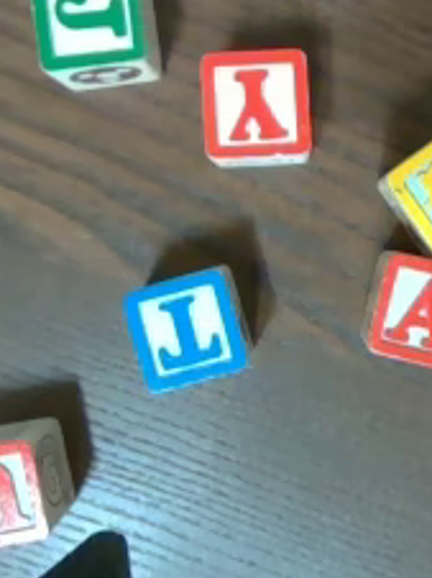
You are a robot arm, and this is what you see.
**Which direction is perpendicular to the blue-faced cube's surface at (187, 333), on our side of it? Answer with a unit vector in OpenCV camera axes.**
[-0.11, 0.07, -0.99]

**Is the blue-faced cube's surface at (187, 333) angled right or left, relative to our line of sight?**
Left

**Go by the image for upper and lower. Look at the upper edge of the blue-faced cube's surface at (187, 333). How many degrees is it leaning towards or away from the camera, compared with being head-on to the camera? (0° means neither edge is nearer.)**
Towards the camera by 7 deg

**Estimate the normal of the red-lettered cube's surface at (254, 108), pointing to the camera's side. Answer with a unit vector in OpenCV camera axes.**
[-0.13, 0.07, -0.99]

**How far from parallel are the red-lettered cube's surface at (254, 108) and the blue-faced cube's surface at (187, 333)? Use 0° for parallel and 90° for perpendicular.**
1 deg

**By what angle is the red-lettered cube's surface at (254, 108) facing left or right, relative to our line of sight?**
Left by 5 deg

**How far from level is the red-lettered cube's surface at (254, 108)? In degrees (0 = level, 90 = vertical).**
1 deg

